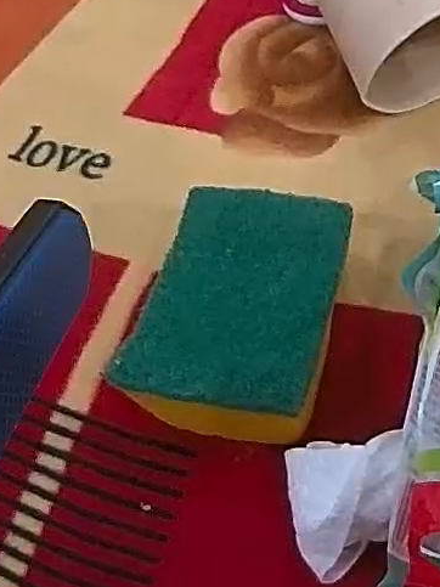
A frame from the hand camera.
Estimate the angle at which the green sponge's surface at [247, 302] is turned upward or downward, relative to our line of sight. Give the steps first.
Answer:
Normal (right, down, forward): [-0.16, -0.61, -0.78]
Result: 37 degrees up
